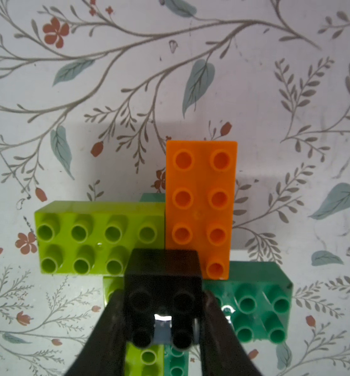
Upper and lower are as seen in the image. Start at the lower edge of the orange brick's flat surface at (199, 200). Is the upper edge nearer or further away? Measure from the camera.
nearer
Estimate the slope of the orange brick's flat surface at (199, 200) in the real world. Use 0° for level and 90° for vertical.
2 deg
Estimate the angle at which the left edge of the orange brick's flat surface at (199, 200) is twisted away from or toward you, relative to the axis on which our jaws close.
1 deg away
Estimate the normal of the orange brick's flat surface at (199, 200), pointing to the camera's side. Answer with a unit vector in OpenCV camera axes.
x=0.02, y=0.16, z=-0.99
